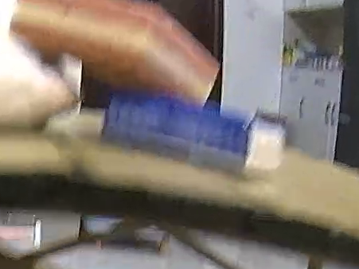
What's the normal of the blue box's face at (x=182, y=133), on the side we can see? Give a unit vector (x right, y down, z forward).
(-0.41, -0.04, -0.91)

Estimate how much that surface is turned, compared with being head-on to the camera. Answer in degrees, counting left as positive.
24

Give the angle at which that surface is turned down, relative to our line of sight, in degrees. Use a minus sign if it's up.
-3

